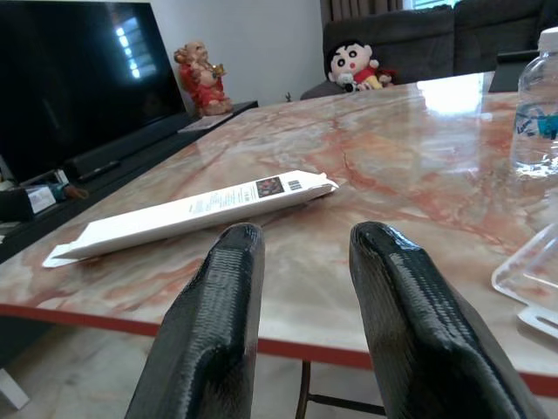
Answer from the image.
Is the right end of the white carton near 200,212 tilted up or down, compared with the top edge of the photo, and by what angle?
up by 15 deg

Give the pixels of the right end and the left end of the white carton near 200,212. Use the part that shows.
335,175 and 40,255

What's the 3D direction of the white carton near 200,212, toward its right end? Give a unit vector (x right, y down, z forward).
(0.96, -0.26, 0.03)

